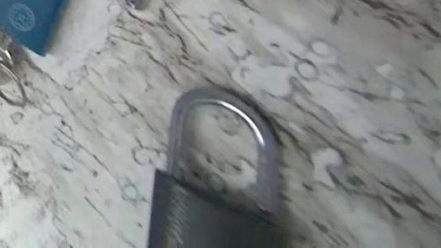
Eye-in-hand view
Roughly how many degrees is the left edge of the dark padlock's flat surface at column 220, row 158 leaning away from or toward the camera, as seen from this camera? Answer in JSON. {"direction": "away", "degrees": 10}
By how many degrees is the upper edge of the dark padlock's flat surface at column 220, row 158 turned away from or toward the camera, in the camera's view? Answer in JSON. {"direction": "none", "degrees": 0}
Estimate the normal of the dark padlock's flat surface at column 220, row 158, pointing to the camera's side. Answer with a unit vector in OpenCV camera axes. x=-0.17, y=-0.02, z=-0.98
